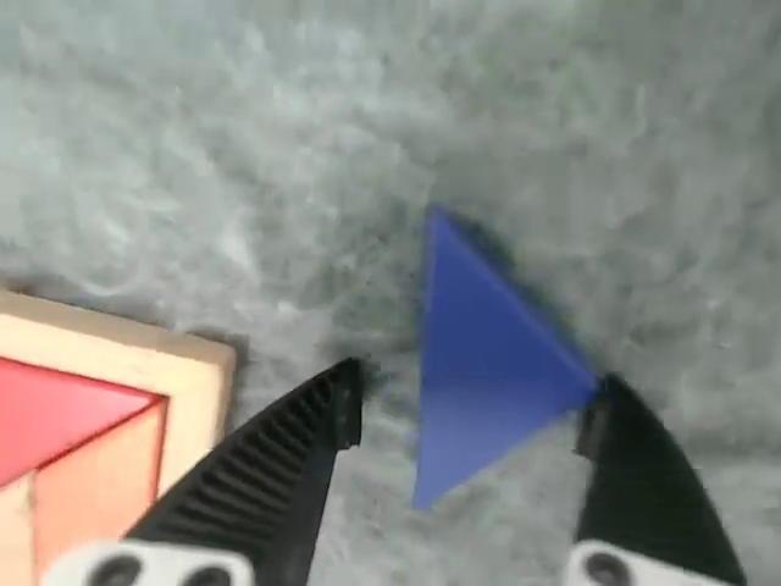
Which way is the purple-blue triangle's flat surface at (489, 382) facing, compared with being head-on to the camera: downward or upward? down
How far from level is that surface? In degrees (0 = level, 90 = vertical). 1°
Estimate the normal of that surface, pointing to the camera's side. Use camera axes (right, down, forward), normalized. (-0.05, 0.36, -0.93)
